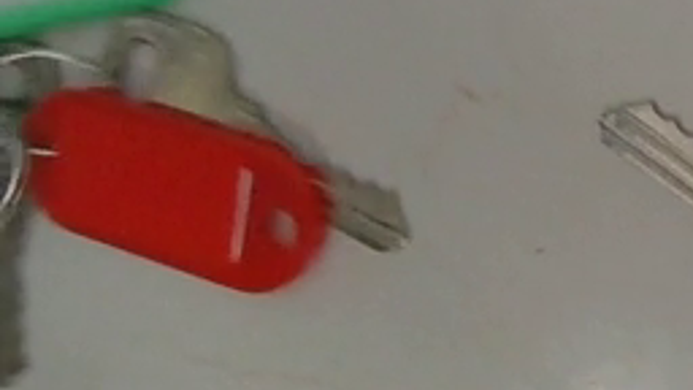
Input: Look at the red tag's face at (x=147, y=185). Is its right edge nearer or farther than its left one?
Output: Nearer
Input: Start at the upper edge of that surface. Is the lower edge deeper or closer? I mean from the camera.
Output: Deeper
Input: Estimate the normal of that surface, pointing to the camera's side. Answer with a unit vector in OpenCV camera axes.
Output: [-0.57, 0.16, -0.80]
